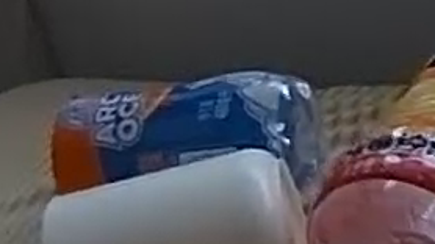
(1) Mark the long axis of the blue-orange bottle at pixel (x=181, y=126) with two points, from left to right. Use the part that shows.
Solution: (x=49, y=152) and (x=314, y=100)
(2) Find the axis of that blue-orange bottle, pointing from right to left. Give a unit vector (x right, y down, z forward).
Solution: x=-0.90, y=0.18, z=0.39
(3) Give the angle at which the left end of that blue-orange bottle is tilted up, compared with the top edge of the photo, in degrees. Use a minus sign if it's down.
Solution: -11
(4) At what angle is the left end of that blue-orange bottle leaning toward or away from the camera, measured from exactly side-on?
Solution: away by 26°
